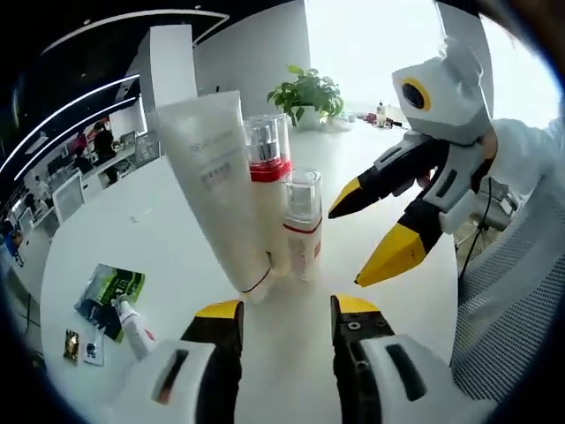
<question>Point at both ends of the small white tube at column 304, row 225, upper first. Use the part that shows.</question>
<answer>column 304, row 168 and column 303, row 282</answer>
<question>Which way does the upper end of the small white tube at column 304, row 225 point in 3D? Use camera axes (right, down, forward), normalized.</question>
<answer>[-0.06, -0.85, -0.53]</answer>
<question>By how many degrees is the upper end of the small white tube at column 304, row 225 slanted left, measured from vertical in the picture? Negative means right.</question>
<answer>0</answer>
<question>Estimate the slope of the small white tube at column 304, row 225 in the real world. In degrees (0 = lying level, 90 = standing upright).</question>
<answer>86 deg.</answer>
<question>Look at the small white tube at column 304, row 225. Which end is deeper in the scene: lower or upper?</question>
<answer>Lower.</answer>
